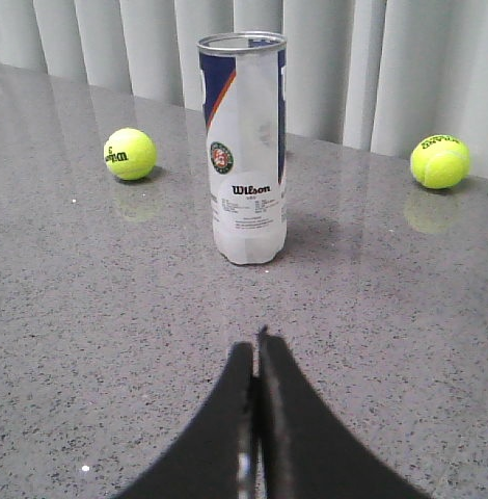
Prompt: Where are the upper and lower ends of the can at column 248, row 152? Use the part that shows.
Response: column 241, row 31 and column 253, row 263

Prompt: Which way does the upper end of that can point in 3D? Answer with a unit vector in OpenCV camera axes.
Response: [-0.05, -0.83, -0.56]

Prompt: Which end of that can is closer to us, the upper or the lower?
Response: upper

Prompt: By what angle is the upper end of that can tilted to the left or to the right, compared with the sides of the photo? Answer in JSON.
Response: {"direction": "left", "degrees": 3}

